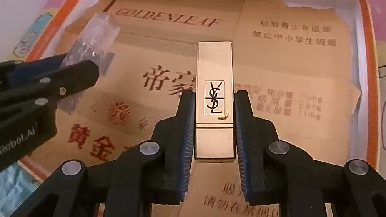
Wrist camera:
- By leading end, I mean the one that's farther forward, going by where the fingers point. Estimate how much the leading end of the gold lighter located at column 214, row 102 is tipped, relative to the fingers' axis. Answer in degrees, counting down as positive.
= -42
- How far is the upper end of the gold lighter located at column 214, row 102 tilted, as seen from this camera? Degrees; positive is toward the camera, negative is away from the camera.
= -19
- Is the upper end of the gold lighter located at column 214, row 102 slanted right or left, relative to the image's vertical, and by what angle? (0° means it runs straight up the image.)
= Right by 2°
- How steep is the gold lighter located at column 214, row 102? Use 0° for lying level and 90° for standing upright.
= 7°
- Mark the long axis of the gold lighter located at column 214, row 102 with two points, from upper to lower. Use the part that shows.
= column 216, row 41 and column 213, row 161
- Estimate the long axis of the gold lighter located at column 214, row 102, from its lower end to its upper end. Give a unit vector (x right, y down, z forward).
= [0.06, -0.96, 0.28]
